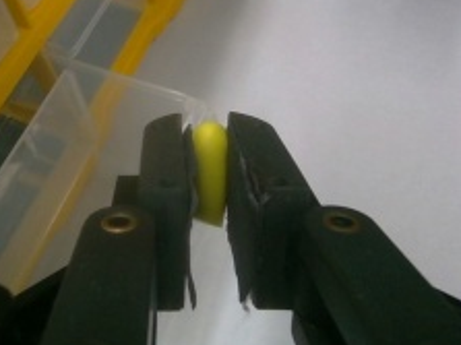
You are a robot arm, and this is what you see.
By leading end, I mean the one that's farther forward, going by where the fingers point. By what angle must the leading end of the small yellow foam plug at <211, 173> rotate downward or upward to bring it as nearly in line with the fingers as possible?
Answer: turn it 73° downward
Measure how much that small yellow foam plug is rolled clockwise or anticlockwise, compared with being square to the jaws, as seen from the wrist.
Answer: 1° anticlockwise
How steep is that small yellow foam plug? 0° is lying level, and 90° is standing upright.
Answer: 33°
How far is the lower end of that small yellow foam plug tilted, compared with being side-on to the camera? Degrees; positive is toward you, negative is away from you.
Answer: -8
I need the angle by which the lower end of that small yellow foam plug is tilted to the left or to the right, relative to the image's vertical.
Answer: 0°
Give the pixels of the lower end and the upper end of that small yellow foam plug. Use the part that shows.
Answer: <211, 226> and <211, 122>
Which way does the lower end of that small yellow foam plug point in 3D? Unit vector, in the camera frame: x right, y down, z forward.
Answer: [0.00, 0.99, 0.13]
